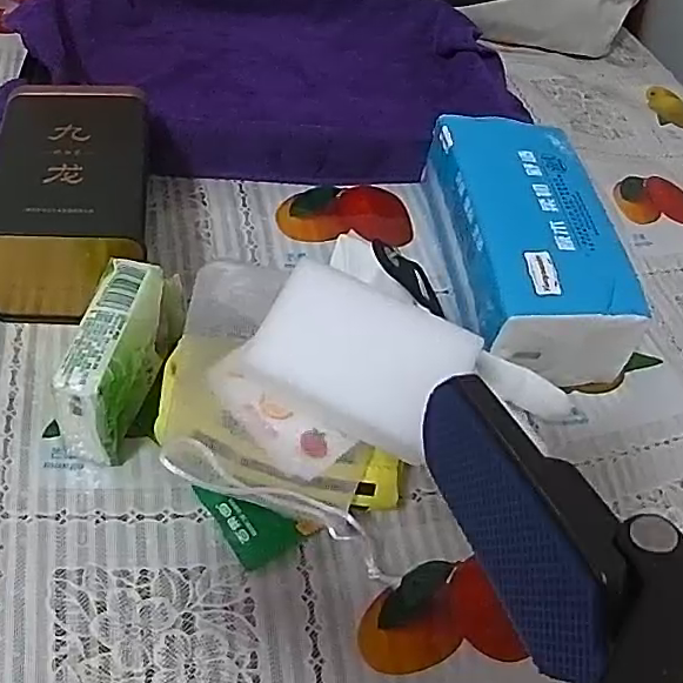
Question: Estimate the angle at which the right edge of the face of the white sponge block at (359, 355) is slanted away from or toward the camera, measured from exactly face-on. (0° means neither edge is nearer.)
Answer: away by 7°

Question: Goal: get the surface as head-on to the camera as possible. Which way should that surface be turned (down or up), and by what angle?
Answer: turn it down by 17°

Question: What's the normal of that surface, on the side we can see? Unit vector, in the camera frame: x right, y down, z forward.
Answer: [0.09, -0.30, -0.95]

